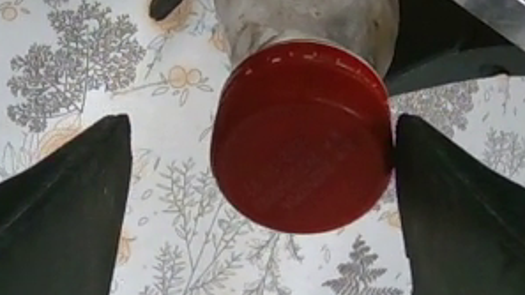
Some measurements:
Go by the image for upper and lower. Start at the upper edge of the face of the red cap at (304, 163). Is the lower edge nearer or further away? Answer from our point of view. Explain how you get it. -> Normal (right, down, forward): (-0.01, 0.53, -0.85)
Result: further away
